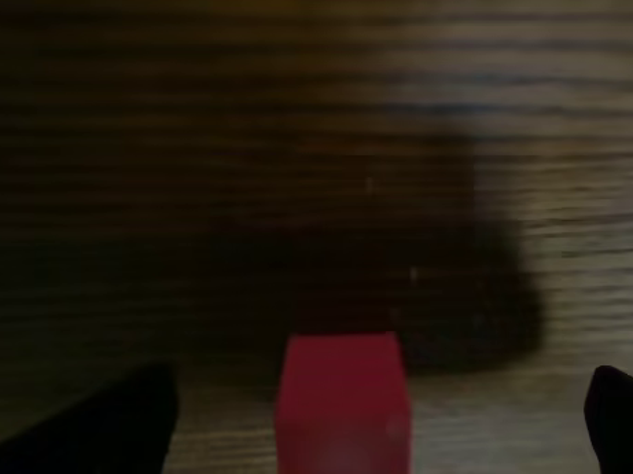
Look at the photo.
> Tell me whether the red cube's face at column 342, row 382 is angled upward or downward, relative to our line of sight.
up
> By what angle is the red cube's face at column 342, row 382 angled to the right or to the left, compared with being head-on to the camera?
left by 2 degrees
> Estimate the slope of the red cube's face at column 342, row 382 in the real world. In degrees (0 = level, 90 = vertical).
88 degrees
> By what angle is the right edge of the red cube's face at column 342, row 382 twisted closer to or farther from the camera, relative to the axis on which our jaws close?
farther by 1 degree
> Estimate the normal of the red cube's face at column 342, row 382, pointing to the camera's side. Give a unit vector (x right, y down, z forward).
x=-0.03, y=-0.94, z=-0.35
